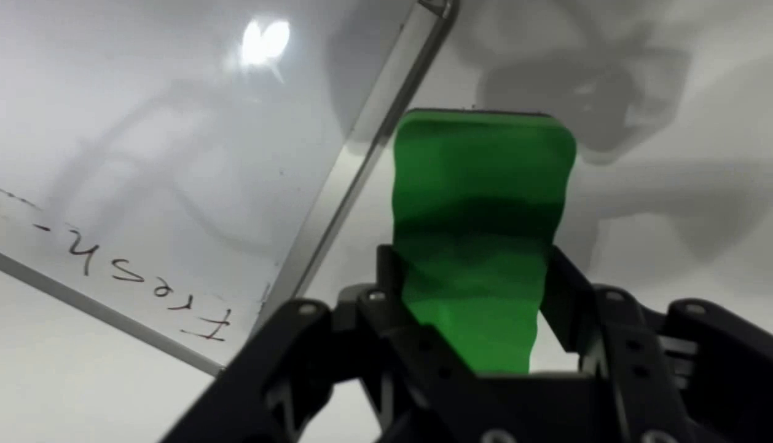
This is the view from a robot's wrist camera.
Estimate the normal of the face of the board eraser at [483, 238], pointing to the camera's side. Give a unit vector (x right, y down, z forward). (-0.09, 0.35, -0.93)
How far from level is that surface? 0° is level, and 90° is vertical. 8°.
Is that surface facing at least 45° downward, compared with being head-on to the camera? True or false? False.
